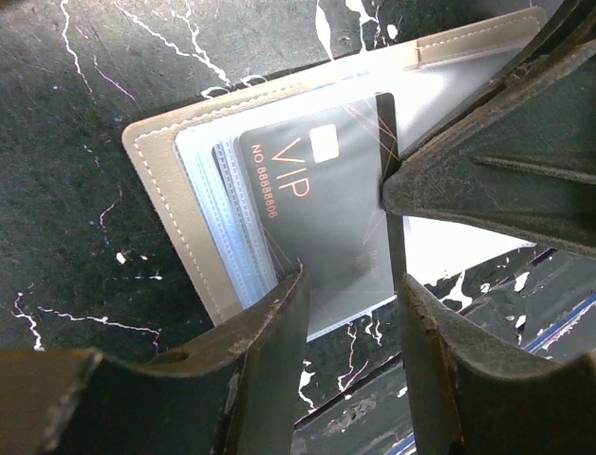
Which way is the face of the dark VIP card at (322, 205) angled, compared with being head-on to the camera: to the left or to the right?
right
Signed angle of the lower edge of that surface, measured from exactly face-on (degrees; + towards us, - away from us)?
-21
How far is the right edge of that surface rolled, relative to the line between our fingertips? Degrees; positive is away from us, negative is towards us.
25
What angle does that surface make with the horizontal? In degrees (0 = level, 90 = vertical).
3°
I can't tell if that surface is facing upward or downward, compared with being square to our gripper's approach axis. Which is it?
up
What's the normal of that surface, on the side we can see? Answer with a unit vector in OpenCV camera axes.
[0.30, 0.38, -0.87]
